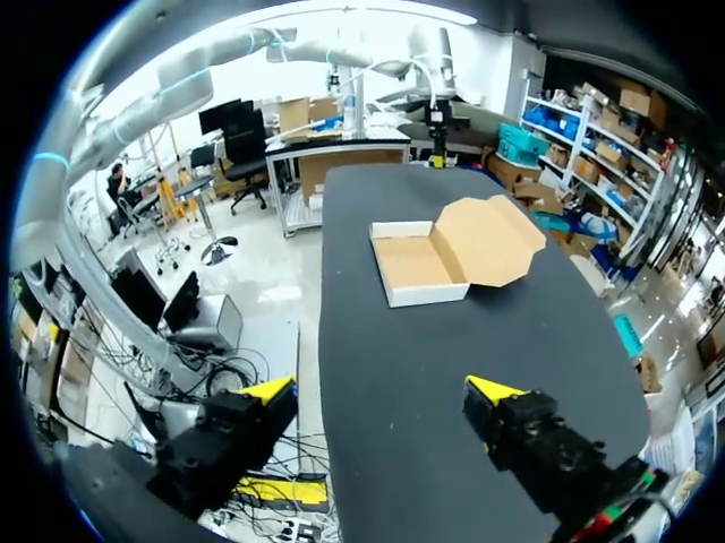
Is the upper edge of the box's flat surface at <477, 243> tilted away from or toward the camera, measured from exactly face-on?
away

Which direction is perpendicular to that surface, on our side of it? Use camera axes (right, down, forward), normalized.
[-0.46, -0.59, -0.67]

